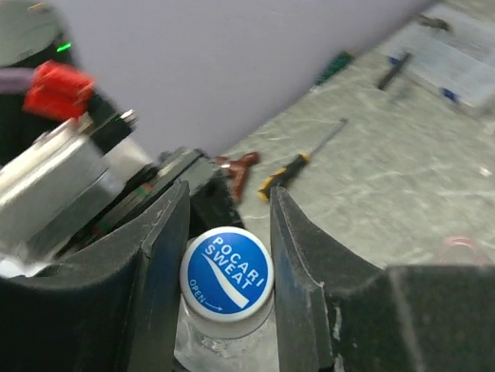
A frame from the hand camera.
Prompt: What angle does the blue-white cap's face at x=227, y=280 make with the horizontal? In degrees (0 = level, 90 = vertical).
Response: 26 degrees

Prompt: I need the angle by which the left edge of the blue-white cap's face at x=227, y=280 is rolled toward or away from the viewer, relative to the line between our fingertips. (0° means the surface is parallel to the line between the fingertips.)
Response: toward by 2 degrees

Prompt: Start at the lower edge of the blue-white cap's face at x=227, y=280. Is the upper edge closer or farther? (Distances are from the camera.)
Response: farther

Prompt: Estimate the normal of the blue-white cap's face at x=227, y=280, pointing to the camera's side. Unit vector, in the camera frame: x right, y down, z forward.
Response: [0.03, -0.41, -0.91]

